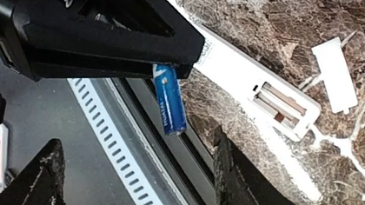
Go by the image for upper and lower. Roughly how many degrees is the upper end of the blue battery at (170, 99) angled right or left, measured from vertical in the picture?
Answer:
left by 13 deg
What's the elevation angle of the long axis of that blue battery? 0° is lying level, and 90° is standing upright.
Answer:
11 deg
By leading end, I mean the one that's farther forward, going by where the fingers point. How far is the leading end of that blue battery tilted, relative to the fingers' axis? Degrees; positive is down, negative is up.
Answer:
-32
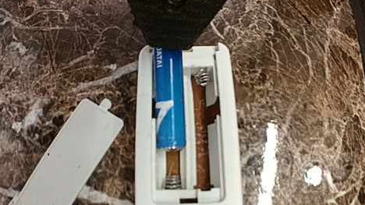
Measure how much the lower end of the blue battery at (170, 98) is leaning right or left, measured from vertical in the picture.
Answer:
right by 2 deg
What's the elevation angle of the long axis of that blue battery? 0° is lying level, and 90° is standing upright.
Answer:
15 deg
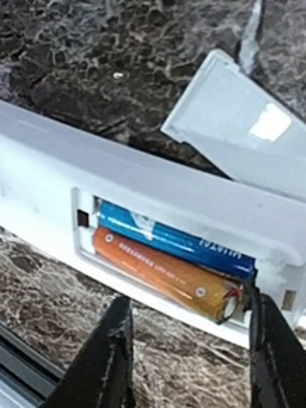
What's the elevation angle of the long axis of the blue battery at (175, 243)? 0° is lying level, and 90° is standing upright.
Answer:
0 deg
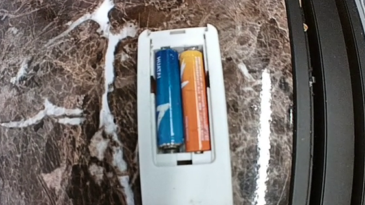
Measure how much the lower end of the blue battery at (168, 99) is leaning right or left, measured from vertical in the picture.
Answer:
right by 3 deg
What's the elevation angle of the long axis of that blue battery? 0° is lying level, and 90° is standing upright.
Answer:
2 deg
